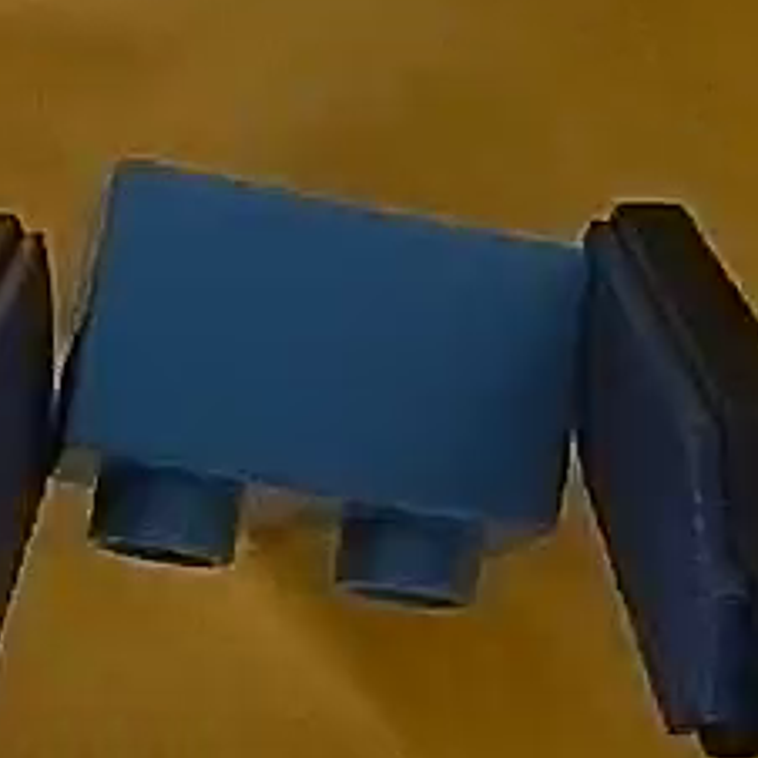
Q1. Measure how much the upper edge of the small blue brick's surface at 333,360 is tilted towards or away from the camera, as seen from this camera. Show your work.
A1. Normal (right, down, forward): x=0.03, y=0.02, z=-1.00
Result: 1 degree towards

